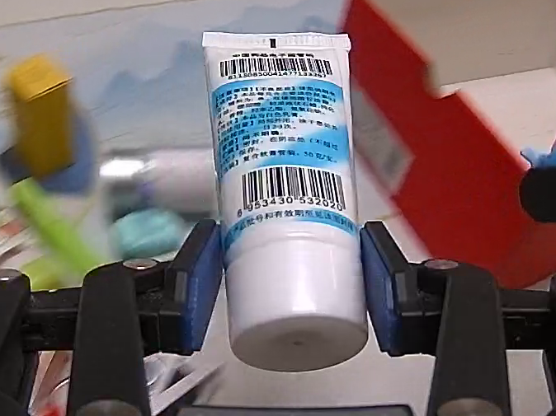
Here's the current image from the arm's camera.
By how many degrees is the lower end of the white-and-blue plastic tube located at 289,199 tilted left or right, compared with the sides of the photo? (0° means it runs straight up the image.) 2° right.
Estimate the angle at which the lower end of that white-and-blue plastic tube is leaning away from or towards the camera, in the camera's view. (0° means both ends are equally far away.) 35° towards.
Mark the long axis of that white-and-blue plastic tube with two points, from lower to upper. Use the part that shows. 295,371 and 283,27
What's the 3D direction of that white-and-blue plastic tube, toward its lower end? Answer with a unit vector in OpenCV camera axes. [0.02, 0.86, -0.52]
